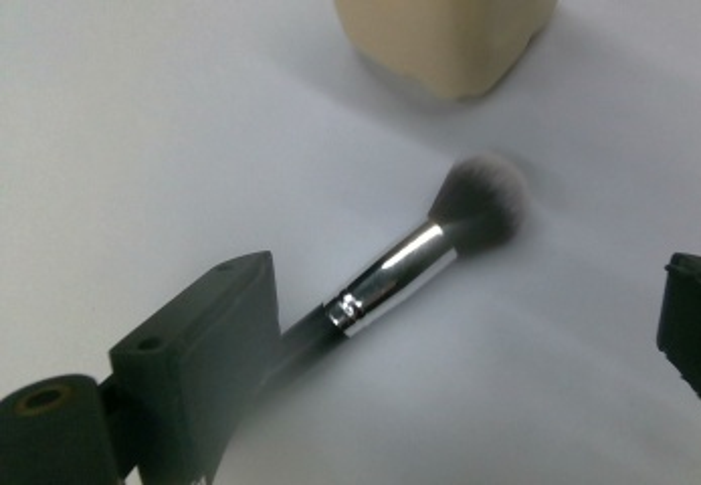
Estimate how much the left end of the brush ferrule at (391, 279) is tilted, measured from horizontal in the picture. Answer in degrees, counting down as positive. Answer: 39
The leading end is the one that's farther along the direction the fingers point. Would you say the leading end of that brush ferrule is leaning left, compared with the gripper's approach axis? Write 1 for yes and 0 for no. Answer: 0
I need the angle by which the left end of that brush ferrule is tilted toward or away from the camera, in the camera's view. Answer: 3 degrees away
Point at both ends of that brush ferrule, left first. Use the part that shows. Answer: (334, 325) and (445, 235)
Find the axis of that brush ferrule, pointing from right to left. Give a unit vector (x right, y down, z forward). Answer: [-0.78, 0.63, 0.07]
